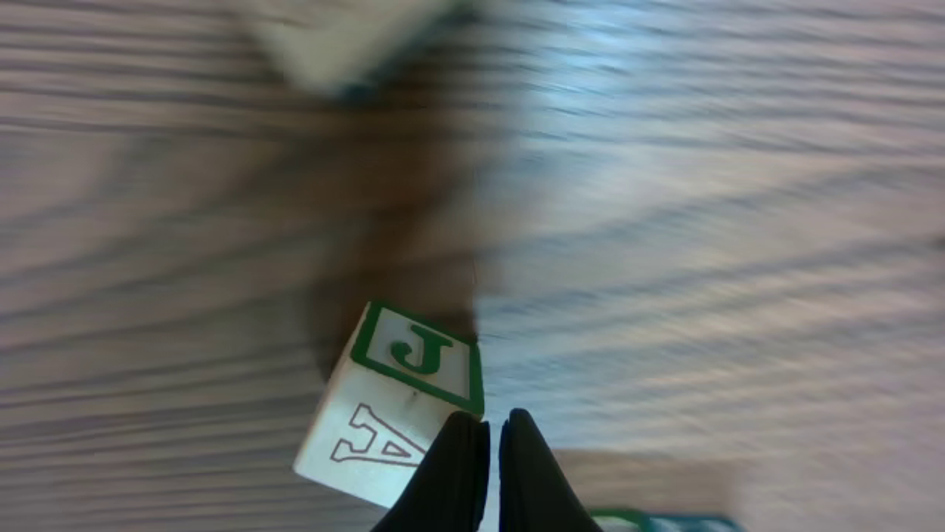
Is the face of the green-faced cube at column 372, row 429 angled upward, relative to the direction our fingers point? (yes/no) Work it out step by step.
Normal (right, down, forward): [-0.01, 0.13, -0.99]
Fingers: [0.01, -0.44, 0.90]
Result: Yes
